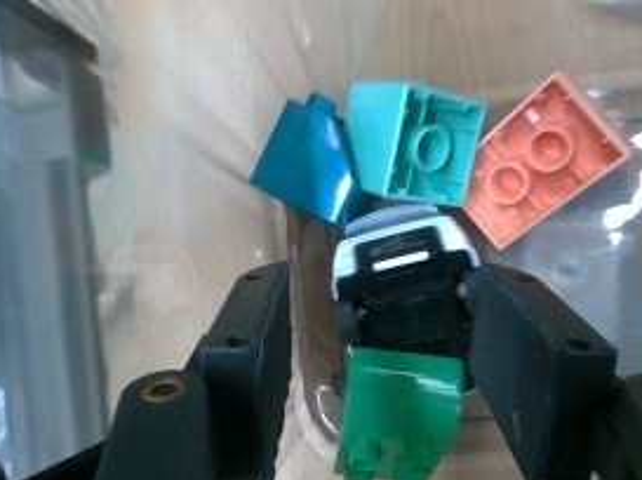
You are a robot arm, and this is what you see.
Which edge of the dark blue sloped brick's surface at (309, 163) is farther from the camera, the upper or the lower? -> upper
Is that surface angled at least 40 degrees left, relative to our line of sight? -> no
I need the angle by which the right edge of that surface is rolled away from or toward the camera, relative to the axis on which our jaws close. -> toward by 17 degrees
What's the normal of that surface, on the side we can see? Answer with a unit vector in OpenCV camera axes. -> x=-0.31, y=-0.07, z=-0.95
